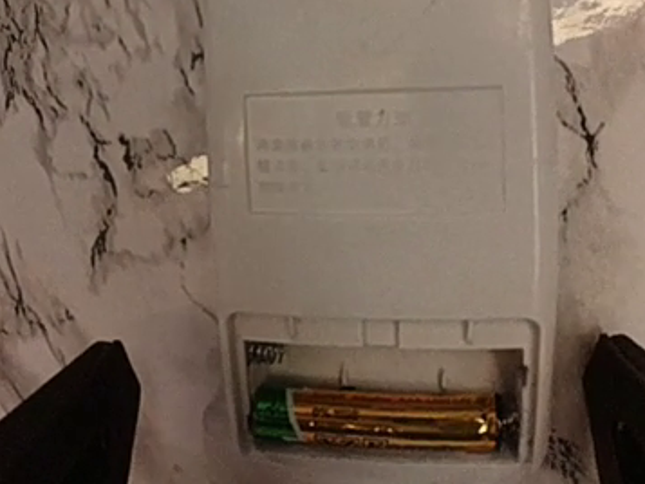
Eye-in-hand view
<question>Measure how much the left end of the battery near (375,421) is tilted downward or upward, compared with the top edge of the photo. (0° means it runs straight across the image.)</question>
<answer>upward by 2 degrees</answer>
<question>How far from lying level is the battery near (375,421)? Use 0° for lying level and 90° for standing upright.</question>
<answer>2 degrees</answer>
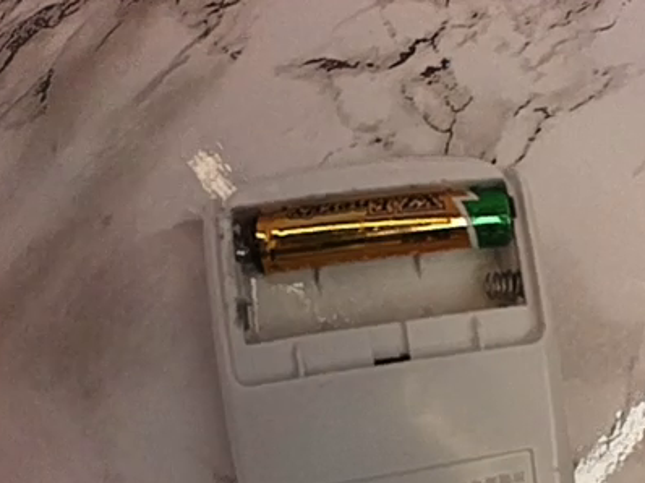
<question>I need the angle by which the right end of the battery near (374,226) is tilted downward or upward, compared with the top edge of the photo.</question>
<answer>upward by 8 degrees</answer>
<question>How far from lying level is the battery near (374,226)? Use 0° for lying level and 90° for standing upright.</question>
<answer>1 degree</answer>
